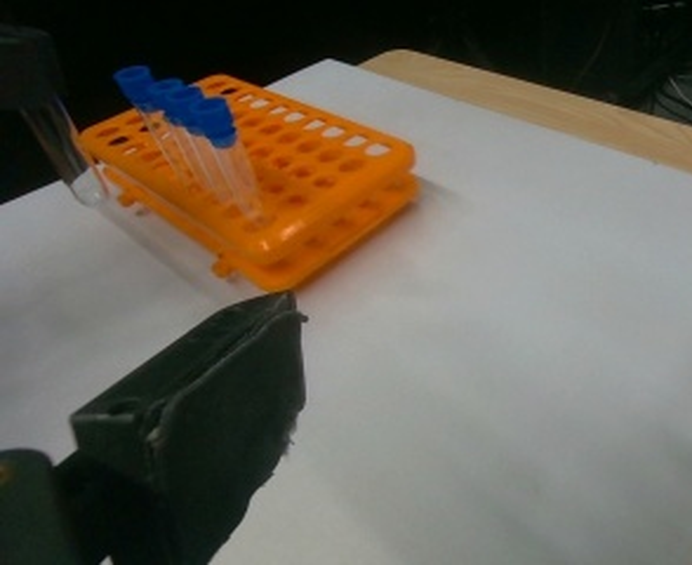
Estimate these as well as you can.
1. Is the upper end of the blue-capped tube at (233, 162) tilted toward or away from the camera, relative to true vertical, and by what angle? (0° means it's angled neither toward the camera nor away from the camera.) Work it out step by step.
Ends: upper (206, 98); lower (258, 222)
Axis, lower to upper (right, down, forward): [-0.18, -0.67, -0.72]
Up: [-0.28, -0.70, -0.66]
Result: 6° toward
